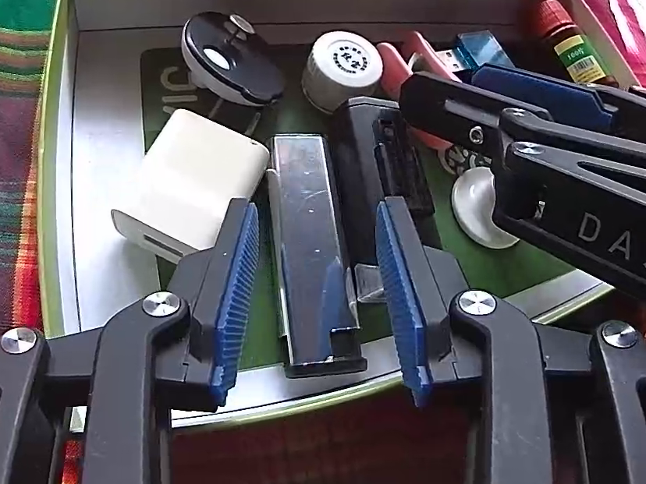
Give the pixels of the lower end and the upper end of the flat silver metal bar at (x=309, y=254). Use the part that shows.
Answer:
(x=326, y=375) and (x=294, y=133)
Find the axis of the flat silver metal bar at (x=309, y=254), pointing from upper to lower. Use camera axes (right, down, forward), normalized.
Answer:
(0.14, 0.94, -0.32)
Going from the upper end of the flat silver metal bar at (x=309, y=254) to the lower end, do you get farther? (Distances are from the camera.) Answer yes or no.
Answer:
No
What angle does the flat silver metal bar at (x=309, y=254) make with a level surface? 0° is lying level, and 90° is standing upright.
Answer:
0°
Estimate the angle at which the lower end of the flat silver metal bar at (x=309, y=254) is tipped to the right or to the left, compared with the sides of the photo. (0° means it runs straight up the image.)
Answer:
To the right by 8°
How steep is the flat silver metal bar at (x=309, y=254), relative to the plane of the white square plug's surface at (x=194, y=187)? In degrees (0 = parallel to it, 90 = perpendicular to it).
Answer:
2°
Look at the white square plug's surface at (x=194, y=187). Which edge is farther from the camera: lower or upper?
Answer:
The upper edge
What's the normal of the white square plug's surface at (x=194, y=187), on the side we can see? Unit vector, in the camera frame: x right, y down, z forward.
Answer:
(0.26, -0.37, -0.89)
